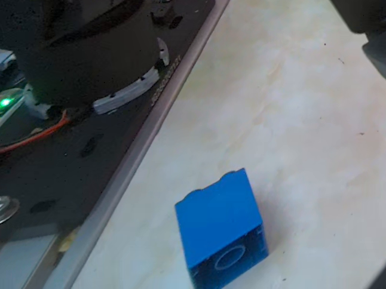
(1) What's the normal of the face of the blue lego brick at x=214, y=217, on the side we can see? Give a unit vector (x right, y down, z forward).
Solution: [-0.20, -0.61, -0.77]
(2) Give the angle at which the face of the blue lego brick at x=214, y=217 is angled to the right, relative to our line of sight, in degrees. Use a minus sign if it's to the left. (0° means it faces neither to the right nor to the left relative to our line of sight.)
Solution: -13
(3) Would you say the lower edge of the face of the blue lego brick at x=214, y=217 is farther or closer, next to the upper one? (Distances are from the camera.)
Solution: Closer
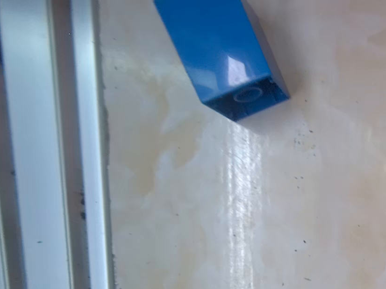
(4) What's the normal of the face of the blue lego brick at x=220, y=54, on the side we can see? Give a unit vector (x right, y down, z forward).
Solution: [-0.44, -0.10, -0.89]
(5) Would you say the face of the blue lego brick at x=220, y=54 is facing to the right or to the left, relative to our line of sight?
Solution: Left
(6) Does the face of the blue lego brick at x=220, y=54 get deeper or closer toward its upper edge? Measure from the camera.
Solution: Deeper
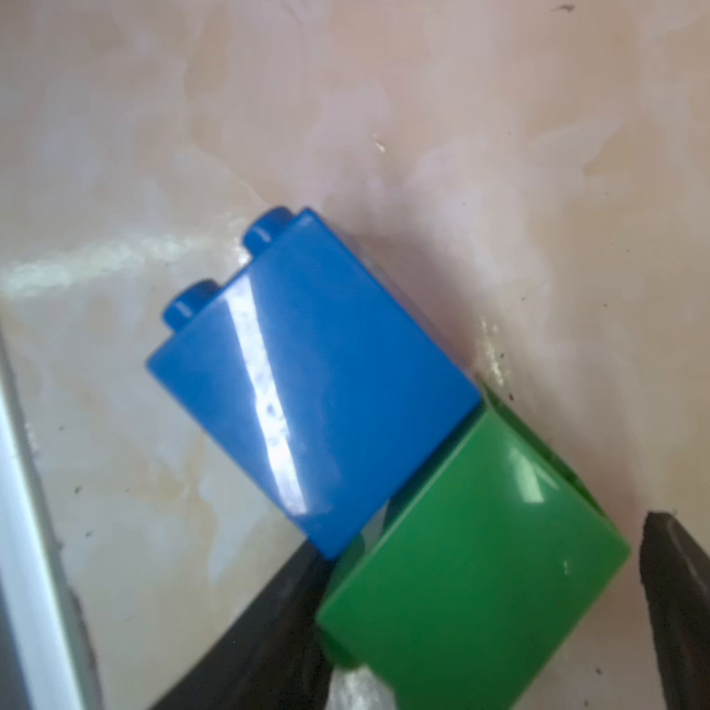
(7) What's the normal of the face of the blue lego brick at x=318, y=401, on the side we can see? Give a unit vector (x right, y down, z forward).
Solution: [-0.16, 0.15, -0.98]
